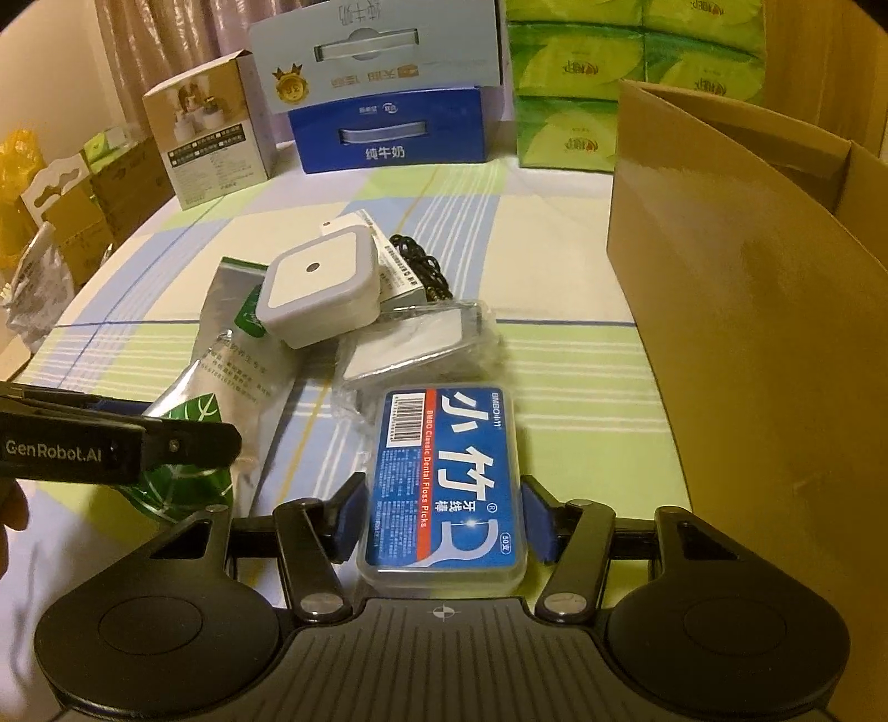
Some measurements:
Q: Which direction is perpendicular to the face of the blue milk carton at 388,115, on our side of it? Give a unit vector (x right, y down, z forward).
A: x=-0.20, y=0.70, z=-0.69
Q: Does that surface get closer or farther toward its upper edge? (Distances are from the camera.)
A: closer
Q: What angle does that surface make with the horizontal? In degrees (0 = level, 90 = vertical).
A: 87°
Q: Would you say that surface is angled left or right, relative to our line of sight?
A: left
